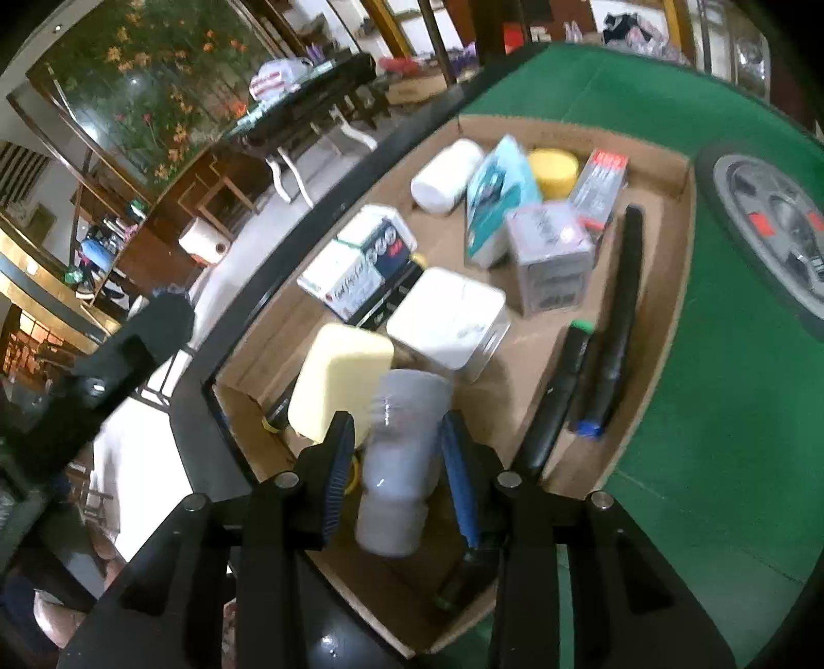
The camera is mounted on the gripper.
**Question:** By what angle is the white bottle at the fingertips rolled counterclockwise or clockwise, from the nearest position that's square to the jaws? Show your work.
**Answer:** Ends: upper <418, 371>; lower <381, 555>
Axis, lower to upper (right, down, forward): [0.17, -0.96, 0.23]
Fingers: [-0.05, -0.24, 0.97]
Result: Clockwise by 12°.

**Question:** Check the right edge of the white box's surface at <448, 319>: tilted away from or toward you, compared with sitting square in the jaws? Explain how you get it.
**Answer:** Normal (right, down, forward): [-0.39, -0.43, -0.81]
Line between the fingertips: [1.00, 0.00, 0.05]
Result: Toward me.

